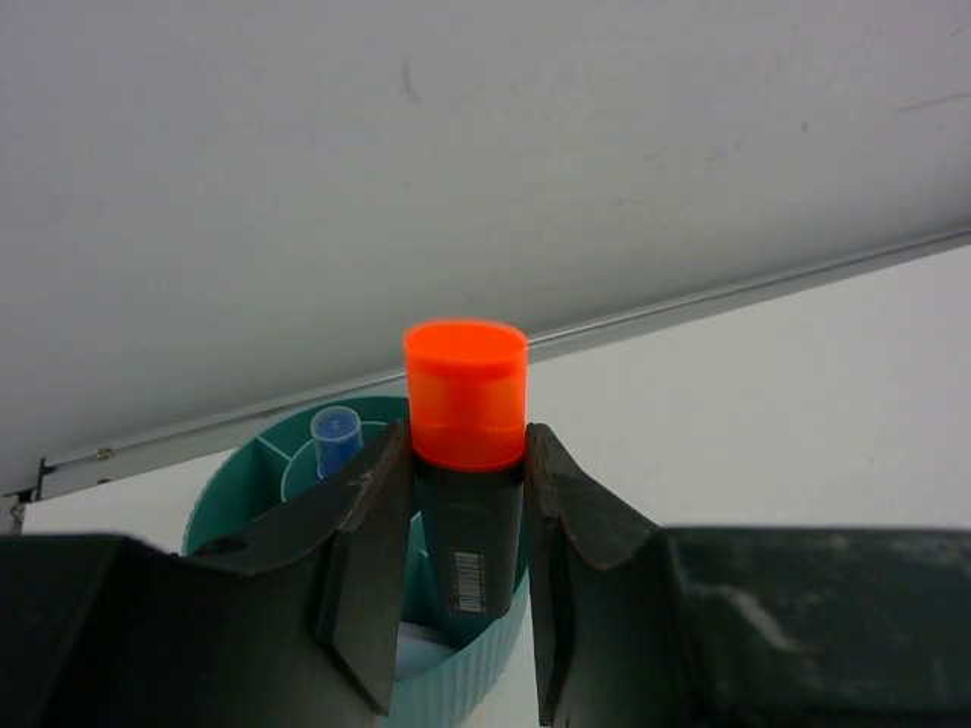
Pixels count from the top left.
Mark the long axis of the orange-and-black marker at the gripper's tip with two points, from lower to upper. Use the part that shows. 475,618 and 459,320
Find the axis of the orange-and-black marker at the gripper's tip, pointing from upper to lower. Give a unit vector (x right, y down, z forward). x=0.03, y=0.88, z=0.48
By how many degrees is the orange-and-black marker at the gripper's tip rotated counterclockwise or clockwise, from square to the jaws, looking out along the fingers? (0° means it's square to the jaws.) 1° counterclockwise
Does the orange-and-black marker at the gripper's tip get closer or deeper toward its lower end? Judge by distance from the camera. deeper
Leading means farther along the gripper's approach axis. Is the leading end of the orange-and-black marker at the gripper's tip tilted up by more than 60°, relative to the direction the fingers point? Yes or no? yes
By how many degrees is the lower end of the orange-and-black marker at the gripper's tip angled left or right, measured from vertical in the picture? 3° right
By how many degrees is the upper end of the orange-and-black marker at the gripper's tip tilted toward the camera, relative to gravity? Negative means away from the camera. -11
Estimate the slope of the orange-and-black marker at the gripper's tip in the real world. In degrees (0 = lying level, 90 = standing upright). 79°
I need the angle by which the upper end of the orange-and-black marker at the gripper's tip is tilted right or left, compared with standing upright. 3° left
